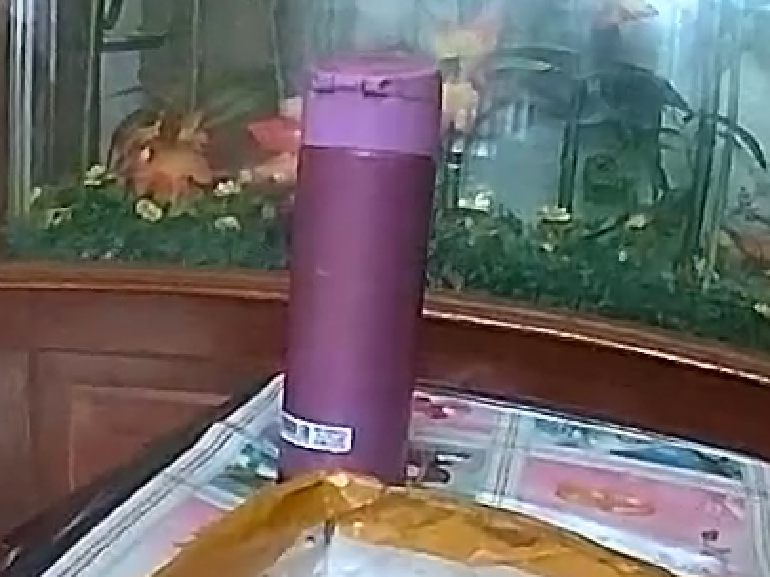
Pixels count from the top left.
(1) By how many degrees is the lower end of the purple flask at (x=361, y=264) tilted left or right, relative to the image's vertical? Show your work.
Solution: Ends: lower (x=339, y=479); upper (x=380, y=52)
Result: 6° left
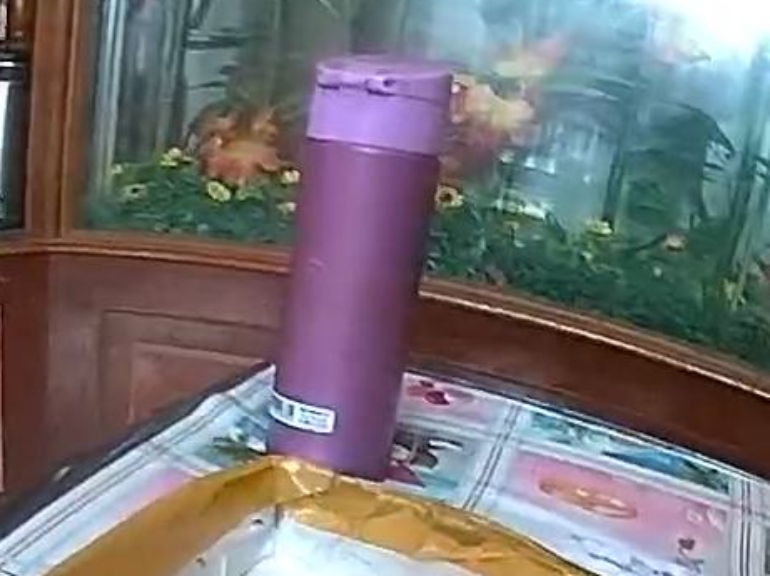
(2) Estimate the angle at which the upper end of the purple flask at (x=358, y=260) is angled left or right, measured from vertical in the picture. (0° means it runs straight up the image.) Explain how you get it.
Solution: Ends: upper (x=400, y=56); lower (x=317, y=470)
Result: 11° right
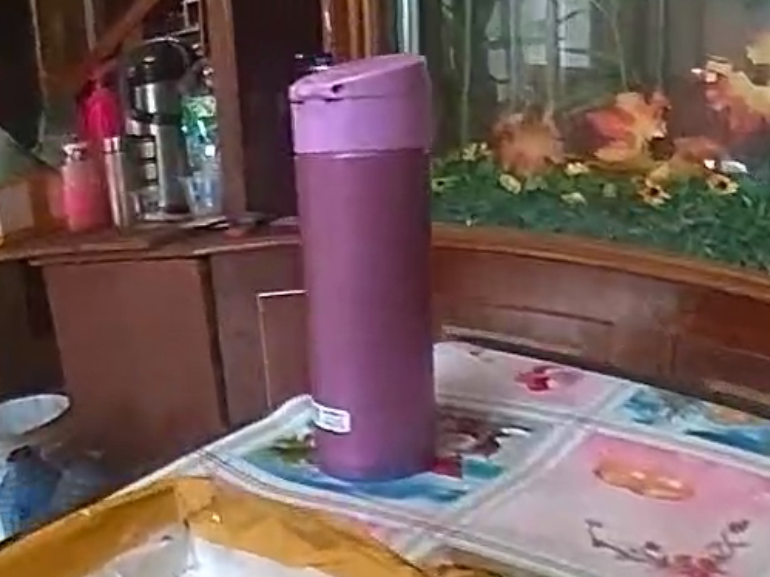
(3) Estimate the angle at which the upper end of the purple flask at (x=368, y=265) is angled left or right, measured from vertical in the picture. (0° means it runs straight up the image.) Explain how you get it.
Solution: Ends: upper (x=365, y=56); lower (x=373, y=480)
Result: 1° left
